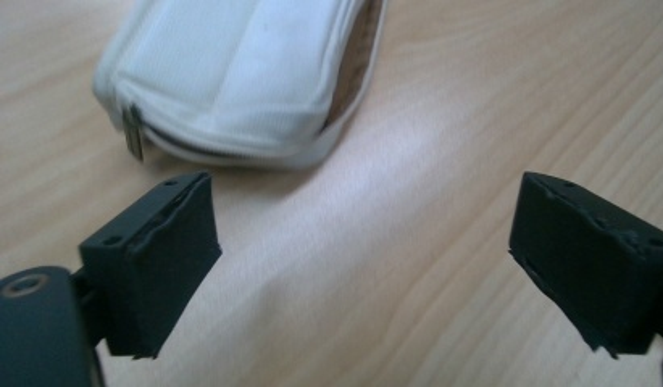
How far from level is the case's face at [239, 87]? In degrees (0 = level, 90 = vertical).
11 degrees
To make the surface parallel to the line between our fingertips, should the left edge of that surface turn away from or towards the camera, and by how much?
turn it 2 degrees away from the camera
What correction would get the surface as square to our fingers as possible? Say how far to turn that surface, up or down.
turn it 30 degrees down
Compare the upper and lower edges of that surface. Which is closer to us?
the lower edge
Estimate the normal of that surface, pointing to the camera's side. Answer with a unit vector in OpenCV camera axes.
x=0.01, y=-0.21, z=-0.98
